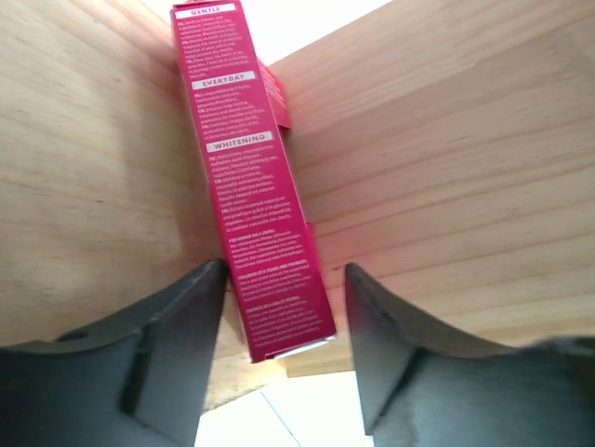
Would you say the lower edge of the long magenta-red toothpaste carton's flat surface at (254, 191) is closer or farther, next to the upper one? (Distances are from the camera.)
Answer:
closer
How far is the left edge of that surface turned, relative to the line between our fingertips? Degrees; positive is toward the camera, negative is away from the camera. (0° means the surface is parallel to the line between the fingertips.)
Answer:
5
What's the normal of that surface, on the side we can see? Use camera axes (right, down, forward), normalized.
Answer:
x=0.08, y=-0.23, z=-0.97
